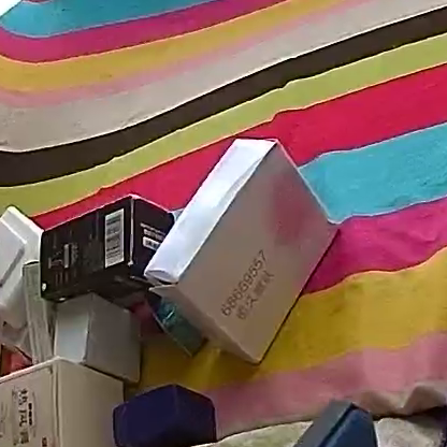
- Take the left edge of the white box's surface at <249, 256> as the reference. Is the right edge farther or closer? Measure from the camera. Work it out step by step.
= Normal (right, down, forward): (0.57, 0.08, -0.82)
Result: Farther.
